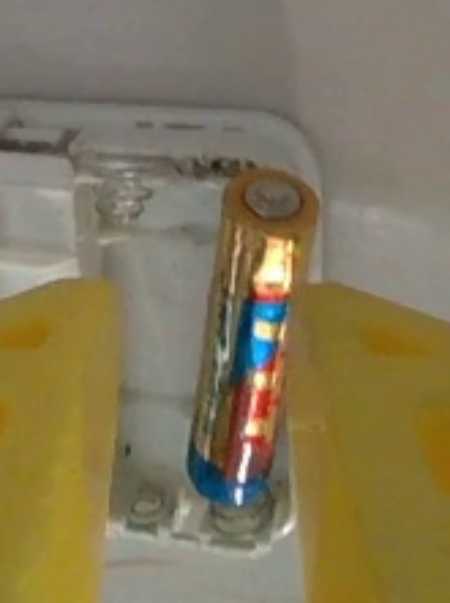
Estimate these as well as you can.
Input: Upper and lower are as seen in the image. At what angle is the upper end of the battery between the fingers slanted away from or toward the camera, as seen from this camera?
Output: toward by 35 degrees
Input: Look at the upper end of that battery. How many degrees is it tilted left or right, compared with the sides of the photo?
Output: right by 9 degrees
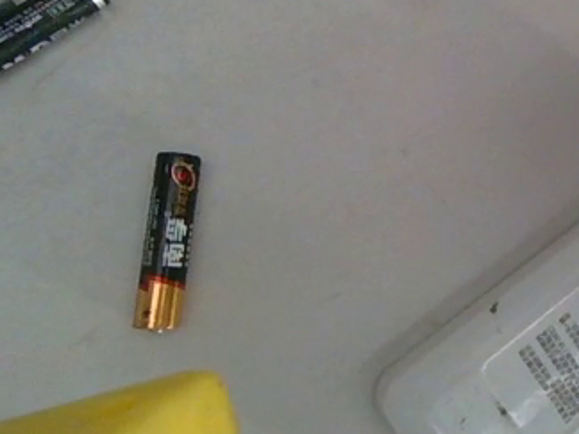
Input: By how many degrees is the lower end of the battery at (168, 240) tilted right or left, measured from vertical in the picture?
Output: left by 7 degrees
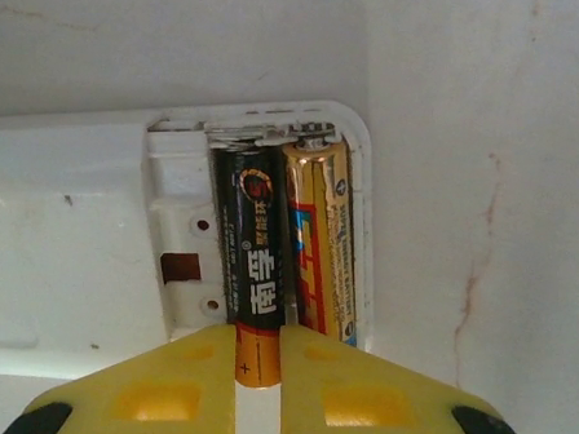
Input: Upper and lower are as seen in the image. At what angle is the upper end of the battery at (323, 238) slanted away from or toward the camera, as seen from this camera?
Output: toward by 28 degrees
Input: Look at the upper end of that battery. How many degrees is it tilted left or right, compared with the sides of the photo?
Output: left by 3 degrees
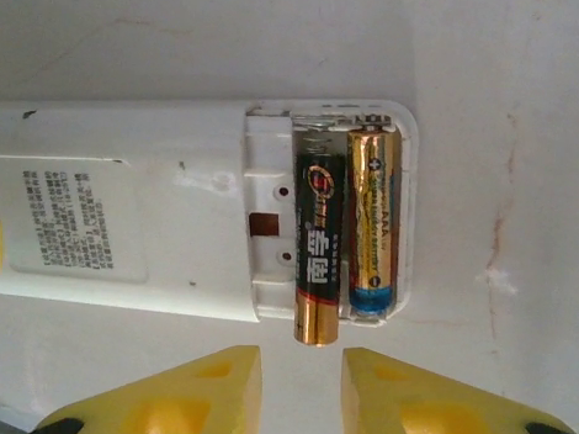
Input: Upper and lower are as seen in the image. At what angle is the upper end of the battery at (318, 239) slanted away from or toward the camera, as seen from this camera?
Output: toward by 21 degrees
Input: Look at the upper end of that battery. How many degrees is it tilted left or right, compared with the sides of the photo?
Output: right by 2 degrees
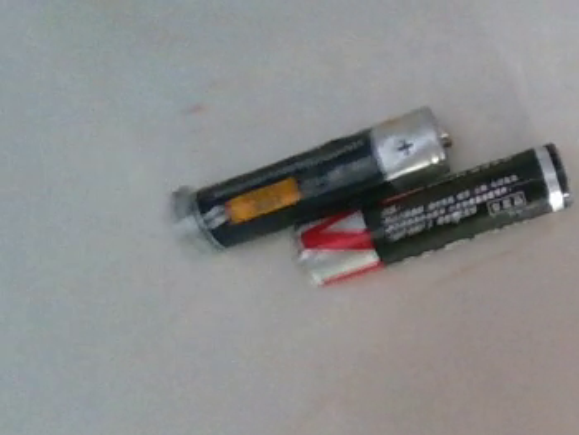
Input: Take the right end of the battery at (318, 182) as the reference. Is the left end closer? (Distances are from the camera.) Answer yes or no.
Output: no
